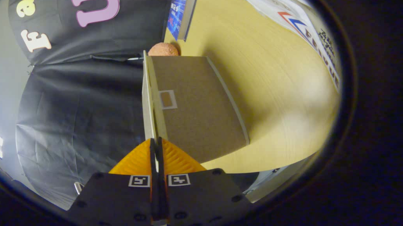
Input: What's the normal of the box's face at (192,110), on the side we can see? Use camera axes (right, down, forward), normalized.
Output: x=0.43, y=-0.38, z=-0.82
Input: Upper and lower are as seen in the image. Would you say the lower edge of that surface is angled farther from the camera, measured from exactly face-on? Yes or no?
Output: no
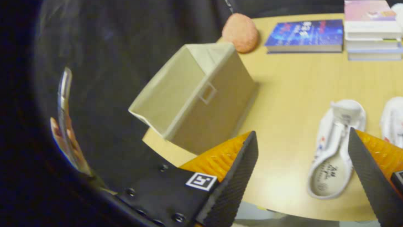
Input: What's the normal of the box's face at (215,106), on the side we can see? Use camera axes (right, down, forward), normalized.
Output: x=0.68, y=0.26, z=-0.69
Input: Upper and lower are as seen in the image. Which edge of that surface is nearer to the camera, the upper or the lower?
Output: upper
